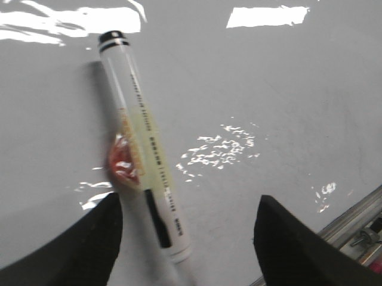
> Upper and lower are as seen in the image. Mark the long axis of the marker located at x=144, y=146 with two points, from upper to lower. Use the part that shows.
x=107, y=32 and x=179, y=262
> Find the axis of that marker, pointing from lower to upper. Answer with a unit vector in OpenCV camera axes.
(-0.30, -0.95, -0.01)
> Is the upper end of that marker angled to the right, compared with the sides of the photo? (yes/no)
no
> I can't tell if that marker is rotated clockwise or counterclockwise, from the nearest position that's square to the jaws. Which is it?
CCW
